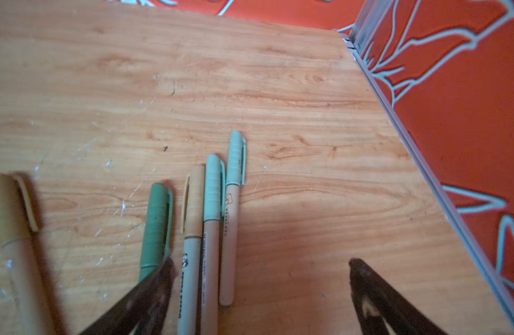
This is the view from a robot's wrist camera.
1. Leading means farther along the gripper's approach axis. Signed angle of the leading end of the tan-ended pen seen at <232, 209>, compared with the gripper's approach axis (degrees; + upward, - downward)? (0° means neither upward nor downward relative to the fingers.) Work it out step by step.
Ends: upper <239, 130>; lower <223, 305>
Axis, lower to upper (right, down, forward): [0.02, -0.87, 0.50]
Fingers: [0.01, -0.47, 0.88]
Result: 32
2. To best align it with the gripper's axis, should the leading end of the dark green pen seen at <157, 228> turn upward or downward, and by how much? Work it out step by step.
Ends: upper <162, 183>; lower <150, 279>
Axis, lower to upper (right, down, forward): [-0.14, -0.86, 0.50]
Fingers: [0.01, -0.47, 0.88]
Result: Turn it 32 deg downward
